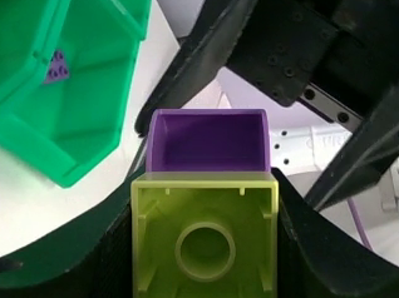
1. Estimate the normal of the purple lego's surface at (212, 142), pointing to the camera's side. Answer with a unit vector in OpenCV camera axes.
x=-0.16, y=-0.27, z=-0.95
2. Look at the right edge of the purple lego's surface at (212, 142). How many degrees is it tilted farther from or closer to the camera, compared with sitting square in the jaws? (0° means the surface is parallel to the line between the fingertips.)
6° closer.
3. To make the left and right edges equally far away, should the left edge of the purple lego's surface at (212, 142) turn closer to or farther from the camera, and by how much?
Turn it 8° closer to the camera.
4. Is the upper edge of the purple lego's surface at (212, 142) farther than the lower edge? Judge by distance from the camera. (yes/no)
Yes.
